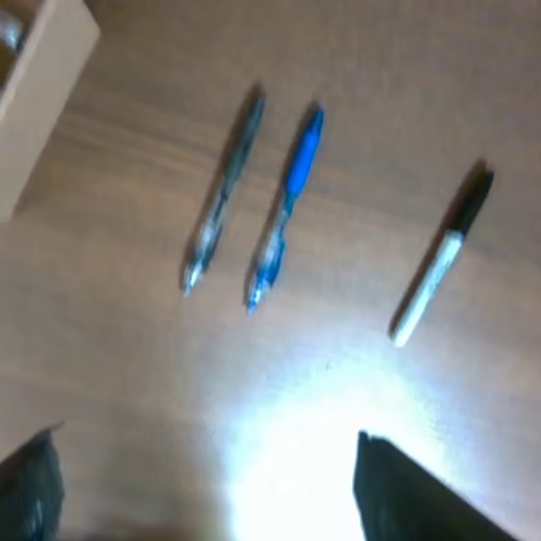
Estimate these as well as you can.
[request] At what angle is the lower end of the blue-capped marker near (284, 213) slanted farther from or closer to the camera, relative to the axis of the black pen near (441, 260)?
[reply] 5° farther
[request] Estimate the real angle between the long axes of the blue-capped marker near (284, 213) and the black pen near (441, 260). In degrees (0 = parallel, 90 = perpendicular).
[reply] 8°
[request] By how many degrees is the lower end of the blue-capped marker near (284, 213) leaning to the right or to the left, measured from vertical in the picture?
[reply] 19° left
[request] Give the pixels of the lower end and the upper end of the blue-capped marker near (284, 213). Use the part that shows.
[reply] (250, 313) and (321, 107)
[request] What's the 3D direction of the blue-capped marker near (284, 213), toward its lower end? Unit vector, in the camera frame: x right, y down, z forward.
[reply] (-0.32, 0.92, 0.24)
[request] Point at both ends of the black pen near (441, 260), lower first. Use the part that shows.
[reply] (394, 344) and (491, 169)
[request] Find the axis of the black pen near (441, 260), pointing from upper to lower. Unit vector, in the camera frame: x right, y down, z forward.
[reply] (-0.43, 0.89, 0.15)
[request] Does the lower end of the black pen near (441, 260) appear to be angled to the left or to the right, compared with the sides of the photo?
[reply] left
